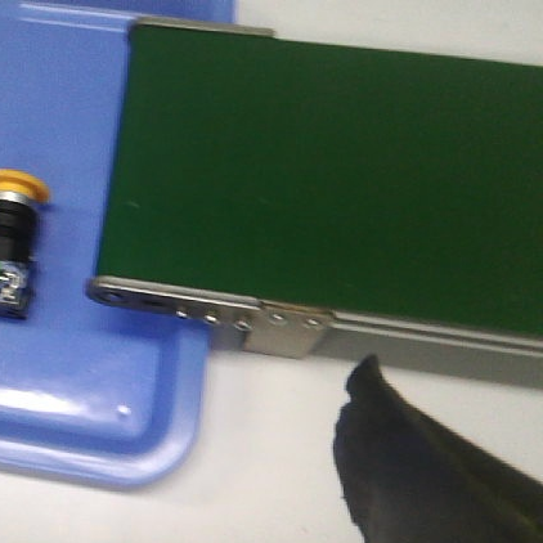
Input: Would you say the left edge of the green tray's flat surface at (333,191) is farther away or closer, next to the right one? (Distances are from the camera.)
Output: Closer.
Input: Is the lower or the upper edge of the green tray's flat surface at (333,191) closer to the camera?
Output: The lower edge.
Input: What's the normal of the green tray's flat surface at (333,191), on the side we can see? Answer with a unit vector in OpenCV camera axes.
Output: (0.17, -0.39, -0.91)
